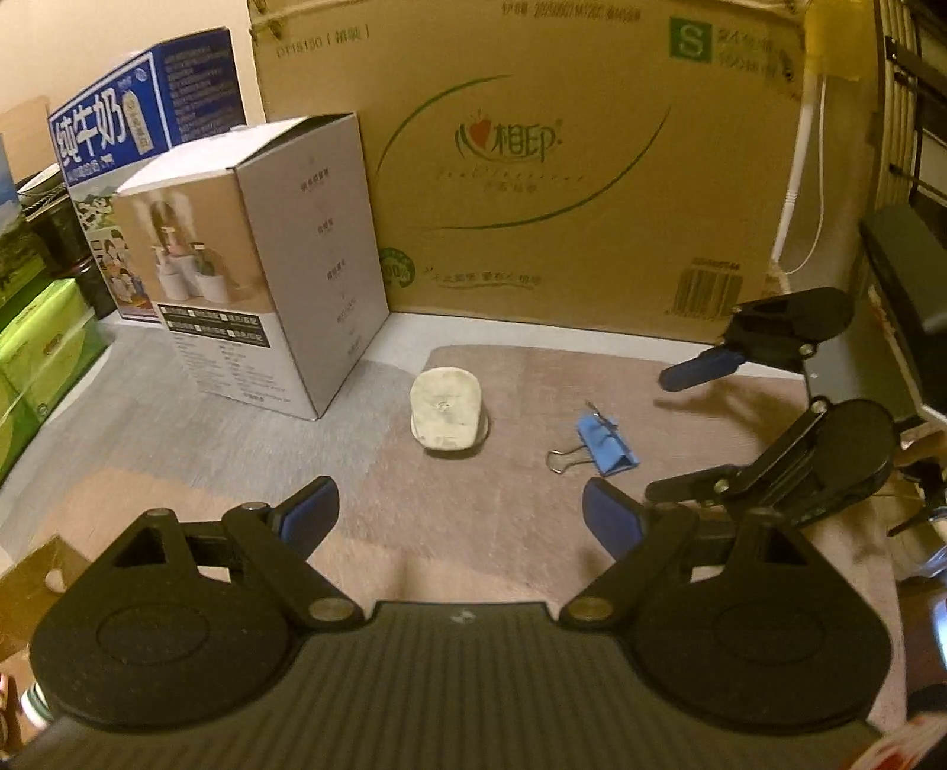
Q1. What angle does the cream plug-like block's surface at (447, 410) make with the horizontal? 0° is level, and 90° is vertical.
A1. 41 degrees

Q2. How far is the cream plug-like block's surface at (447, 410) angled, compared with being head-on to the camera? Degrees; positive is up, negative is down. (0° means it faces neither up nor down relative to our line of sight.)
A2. 1

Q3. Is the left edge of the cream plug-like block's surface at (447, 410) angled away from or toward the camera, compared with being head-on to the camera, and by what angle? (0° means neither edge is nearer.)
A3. 6 degrees away

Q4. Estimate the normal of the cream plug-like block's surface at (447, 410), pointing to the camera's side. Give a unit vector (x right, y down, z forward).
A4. [-0.05, -0.07, -1.00]

